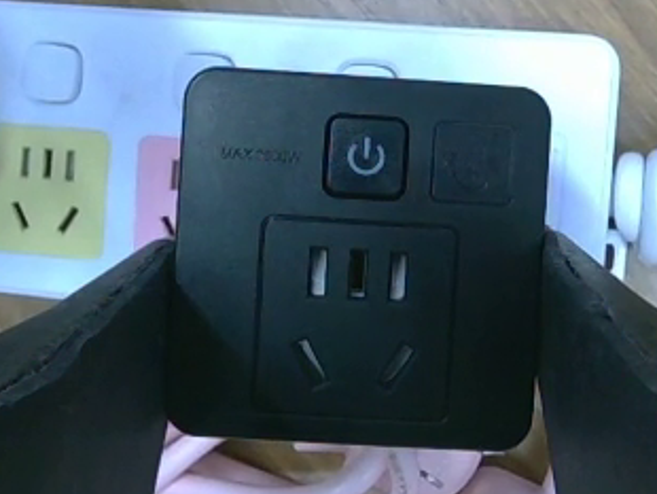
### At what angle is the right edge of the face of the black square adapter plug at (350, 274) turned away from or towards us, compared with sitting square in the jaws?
Away by 2 degrees

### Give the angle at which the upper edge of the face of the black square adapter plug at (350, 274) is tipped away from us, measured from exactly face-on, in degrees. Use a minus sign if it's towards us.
-2

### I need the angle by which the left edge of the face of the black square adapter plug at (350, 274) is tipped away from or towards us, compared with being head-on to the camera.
Away by 1 degree

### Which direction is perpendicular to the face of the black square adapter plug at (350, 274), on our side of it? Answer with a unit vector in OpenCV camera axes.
[-0.04, 0.01, -1.00]

